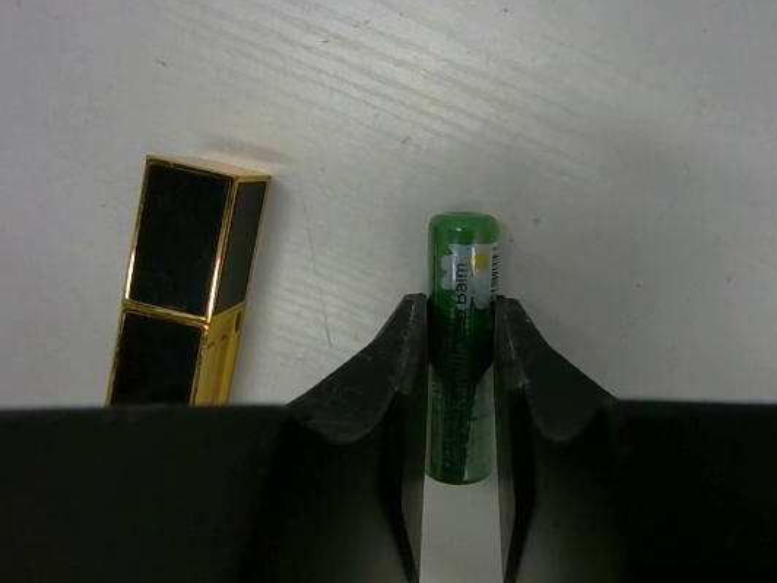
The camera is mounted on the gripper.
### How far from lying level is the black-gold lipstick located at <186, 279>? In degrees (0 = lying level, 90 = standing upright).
2 deg

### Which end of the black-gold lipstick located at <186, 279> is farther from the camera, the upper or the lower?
the lower end

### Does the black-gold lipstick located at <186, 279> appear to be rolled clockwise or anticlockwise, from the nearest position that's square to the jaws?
clockwise

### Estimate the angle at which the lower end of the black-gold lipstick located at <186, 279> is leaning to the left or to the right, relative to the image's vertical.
7 deg to the left

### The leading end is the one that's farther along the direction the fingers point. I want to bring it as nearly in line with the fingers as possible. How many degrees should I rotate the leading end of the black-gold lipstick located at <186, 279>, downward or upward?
turn it 48 deg downward

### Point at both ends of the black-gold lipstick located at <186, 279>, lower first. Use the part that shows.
<171, 404> and <201, 160>

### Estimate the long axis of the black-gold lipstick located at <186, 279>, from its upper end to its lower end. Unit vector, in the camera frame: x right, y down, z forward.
[-0.16, 0.96, 0.25]

